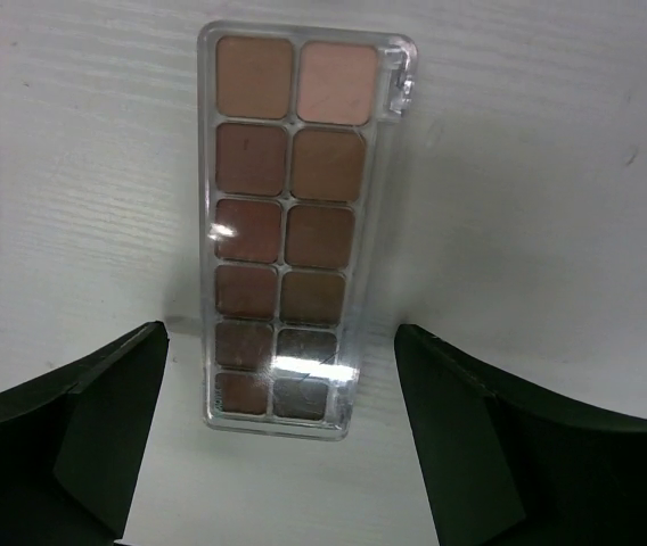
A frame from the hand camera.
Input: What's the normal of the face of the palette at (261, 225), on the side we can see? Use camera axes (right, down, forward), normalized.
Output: [0.07, 0.46, -0.89]
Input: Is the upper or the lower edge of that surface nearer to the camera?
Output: the upper edge
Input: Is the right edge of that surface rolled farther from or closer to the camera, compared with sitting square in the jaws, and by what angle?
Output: 0 degrees
